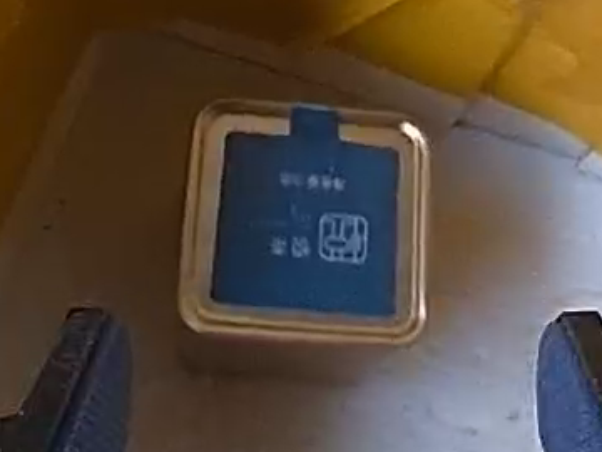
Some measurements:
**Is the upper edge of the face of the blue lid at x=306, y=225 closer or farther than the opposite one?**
Farther.

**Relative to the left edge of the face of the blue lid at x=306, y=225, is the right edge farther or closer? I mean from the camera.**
Farther.

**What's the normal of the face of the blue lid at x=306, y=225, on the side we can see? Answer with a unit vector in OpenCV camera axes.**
x=0.13, y=-0.27, z=-0.95

